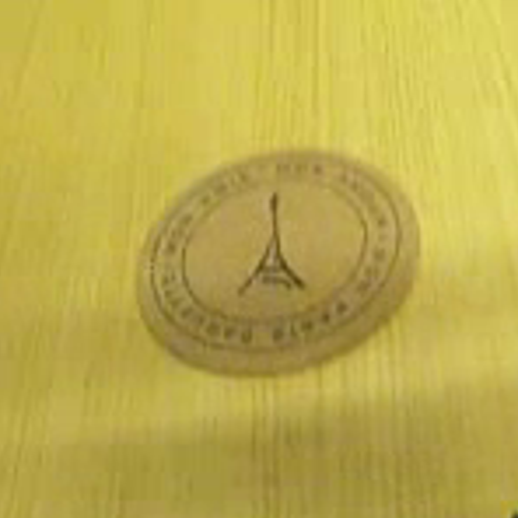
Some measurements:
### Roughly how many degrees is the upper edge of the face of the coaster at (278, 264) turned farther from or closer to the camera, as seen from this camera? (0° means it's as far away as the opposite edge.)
farther by 36 deg

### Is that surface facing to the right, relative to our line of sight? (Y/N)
N

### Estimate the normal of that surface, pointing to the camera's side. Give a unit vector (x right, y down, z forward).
[-0.28, -0.56, -0.78]

